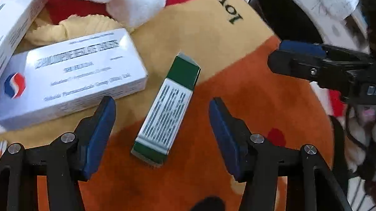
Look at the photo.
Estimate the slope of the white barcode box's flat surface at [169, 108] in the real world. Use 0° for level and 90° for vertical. 1 degree
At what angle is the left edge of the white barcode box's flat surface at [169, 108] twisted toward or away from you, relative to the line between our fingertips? 14 degrees toward
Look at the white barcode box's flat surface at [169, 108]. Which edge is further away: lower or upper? Upper
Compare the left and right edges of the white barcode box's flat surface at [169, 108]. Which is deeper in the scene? Right
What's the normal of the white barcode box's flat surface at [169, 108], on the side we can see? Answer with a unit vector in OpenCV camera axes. x=0.36, y=-0.28, z=-0.89
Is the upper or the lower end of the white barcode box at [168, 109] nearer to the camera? Lower
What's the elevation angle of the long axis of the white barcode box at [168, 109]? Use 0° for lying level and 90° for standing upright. 0 degrees
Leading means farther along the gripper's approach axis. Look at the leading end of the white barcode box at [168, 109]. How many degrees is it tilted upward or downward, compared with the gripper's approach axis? 37 degrees up
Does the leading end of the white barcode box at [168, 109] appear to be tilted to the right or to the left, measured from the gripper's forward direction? Right
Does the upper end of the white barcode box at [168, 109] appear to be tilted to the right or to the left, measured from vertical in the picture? Right
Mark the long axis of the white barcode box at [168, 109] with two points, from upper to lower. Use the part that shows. [191, 57] and [143, 161]
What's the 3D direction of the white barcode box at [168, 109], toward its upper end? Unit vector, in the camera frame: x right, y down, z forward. x=0.34, y=-0.85, z=0.40
